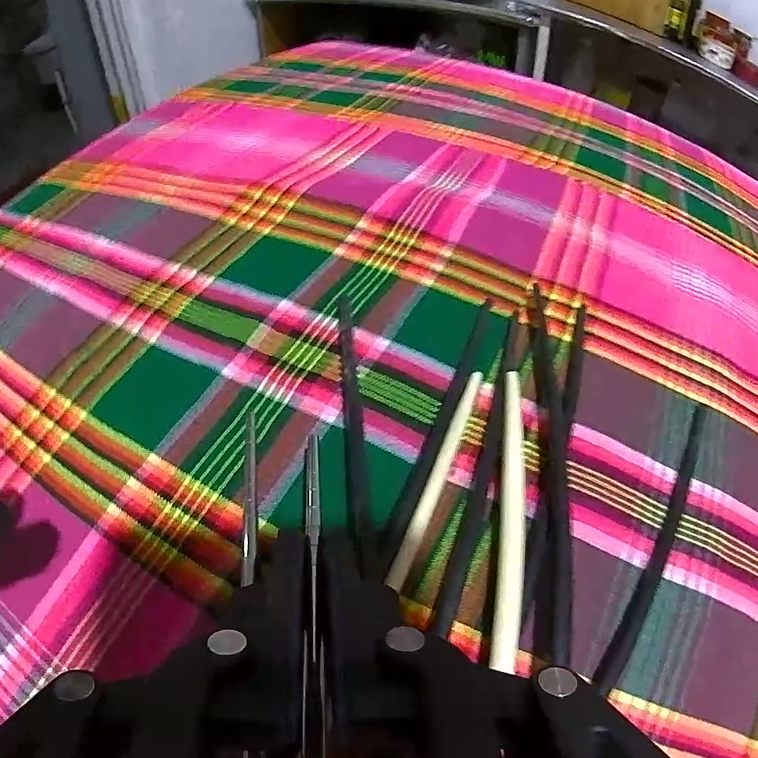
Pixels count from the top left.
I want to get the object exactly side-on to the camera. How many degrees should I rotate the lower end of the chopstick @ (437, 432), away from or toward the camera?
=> Turn it 38° away from the camera.
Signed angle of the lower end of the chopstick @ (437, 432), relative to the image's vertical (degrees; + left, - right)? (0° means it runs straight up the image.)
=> 23
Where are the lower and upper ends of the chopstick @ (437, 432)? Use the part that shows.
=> (379, 563) and (489, 299)
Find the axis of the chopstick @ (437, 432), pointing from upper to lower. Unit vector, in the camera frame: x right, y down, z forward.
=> x=-0.38, y=0.70, z=-0.60
